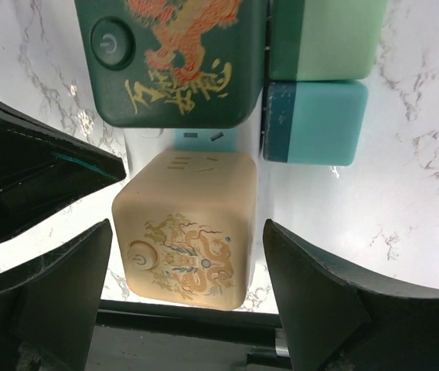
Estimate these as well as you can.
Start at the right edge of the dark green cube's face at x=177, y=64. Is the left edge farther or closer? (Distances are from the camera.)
Farther
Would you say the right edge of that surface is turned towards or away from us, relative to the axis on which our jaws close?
Towards
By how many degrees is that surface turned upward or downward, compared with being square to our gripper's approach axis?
21 degrees up
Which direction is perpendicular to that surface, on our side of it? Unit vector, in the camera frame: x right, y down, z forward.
[-0.15, 0.47, -0.87]
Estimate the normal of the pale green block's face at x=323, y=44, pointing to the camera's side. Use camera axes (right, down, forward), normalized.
[-0.11, 0.49, -0.86]
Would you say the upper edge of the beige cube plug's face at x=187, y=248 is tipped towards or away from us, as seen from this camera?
Towards
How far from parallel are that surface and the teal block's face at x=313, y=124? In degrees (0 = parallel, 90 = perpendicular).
4 degrees
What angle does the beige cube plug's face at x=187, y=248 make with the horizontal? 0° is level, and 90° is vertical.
3 degrees
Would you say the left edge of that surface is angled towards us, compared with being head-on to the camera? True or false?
False
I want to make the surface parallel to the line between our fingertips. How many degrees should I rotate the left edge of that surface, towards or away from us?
Turn it 15 degrees towards us
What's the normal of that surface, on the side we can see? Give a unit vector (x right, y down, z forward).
[-0.17, 0.39, -0.90]
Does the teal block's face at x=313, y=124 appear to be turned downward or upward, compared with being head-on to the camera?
Down
